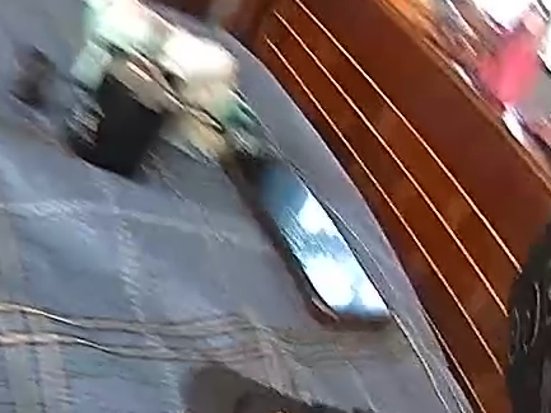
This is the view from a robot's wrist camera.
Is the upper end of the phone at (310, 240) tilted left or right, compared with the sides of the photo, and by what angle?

34 degrees left.

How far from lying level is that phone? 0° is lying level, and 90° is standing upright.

2 degrees.

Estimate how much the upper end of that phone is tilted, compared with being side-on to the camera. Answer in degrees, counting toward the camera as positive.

-29

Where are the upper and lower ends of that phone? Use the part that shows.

(243, 149) and (370, 335)

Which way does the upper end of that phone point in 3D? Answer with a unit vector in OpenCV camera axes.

(-0.53, -0.66, 0.53)

